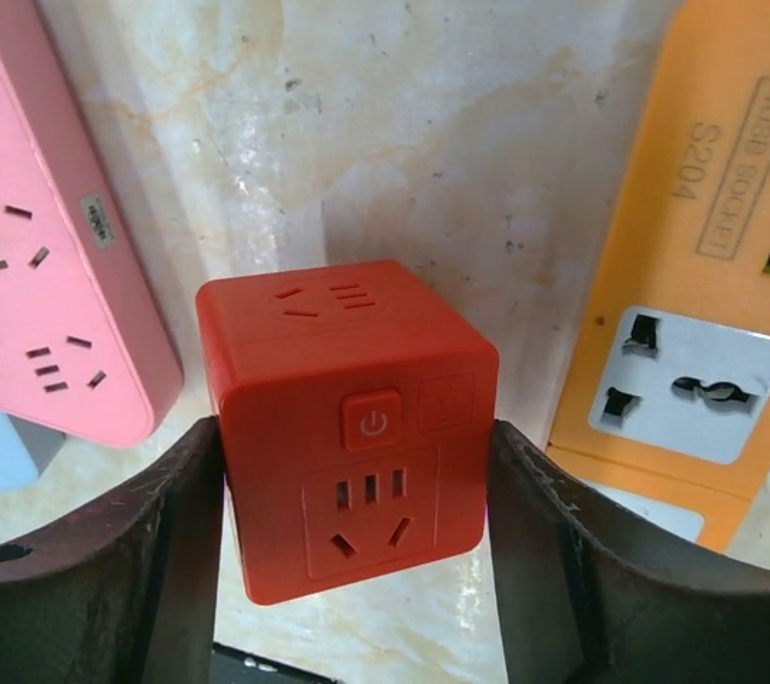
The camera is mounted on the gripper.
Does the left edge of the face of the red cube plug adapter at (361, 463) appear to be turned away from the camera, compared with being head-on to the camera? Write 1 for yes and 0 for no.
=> 0
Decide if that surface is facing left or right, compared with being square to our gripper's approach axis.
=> Right
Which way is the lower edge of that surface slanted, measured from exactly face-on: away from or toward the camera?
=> Away
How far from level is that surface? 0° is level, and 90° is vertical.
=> 36 degrees
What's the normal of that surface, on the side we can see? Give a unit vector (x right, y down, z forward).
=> x=0.29, y=0.39, z=-0.87
